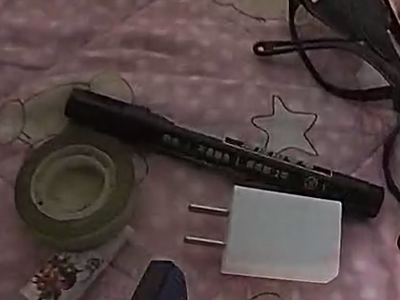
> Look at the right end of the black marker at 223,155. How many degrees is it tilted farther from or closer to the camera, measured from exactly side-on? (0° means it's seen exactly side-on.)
1 deg closer to the camera.
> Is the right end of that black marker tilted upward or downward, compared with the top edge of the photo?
Downward.
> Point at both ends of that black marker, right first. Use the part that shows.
382,205 and 66,102
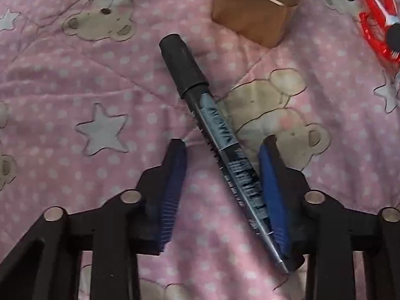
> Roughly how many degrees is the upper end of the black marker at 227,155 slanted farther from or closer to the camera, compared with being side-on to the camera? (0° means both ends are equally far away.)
8 deg farther from the camera.
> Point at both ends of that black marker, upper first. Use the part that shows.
170,34 and 288,273
